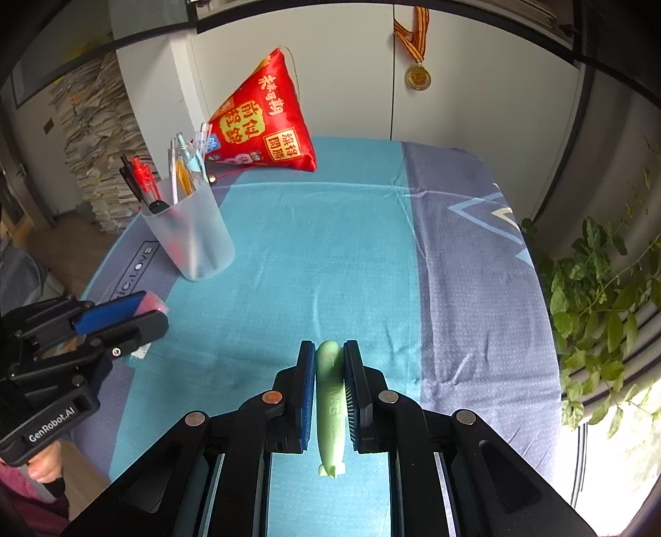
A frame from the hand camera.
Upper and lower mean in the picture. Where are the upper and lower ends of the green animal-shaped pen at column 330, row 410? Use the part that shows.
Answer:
column 329, row 341 and column 331, row 477
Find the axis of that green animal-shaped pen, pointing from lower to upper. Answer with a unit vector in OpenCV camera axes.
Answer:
(-0.01, -0.91, 0.42)
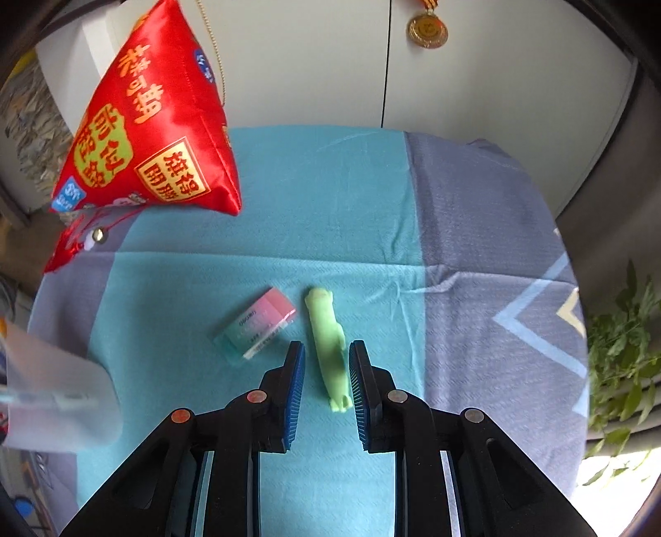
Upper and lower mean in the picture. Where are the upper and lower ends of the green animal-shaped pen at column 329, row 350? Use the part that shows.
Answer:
column 316, row 287 and column 343, row 412
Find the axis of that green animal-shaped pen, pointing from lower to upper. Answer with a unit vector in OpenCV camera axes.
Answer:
(-0.21, -0.87, 0.44)
